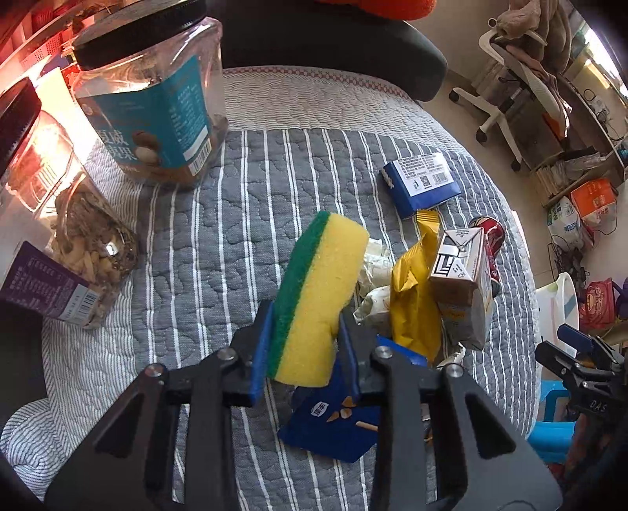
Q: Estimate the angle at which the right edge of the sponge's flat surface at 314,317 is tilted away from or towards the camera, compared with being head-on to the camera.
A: away from the camera by 18 deg
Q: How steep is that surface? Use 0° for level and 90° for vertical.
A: 7 deg
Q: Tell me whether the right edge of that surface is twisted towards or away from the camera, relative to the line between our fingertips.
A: away from the camera
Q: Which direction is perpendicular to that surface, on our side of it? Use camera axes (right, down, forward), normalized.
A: x=0.31, y=-0.20, z=-0.93
